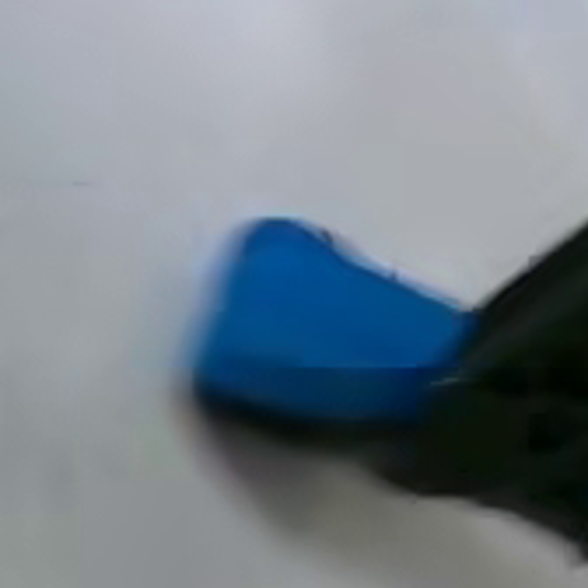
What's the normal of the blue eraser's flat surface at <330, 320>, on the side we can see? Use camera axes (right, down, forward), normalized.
[0.12, -0.71, -0.69]
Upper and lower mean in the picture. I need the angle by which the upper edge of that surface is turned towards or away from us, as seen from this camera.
45° away from us.
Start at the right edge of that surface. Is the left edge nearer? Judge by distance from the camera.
Yes.
